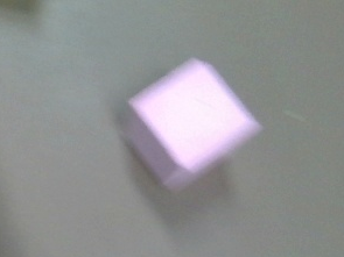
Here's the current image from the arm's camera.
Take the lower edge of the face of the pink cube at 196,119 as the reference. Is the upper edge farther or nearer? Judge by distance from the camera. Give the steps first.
Normal (right, down, forward): x=0.21, y=-0.37, z=-0.91
Result: farther

